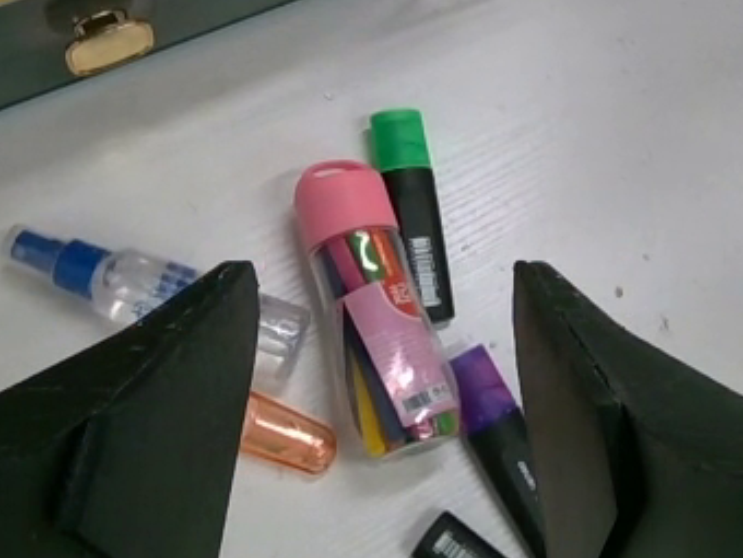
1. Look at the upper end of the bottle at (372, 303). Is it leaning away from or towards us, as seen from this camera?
away
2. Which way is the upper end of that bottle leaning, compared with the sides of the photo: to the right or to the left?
left
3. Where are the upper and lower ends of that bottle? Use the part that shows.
(329, 160) and (416, 450)
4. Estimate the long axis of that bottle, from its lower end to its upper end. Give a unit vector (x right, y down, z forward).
[-0.28, -0.90, 0.32]
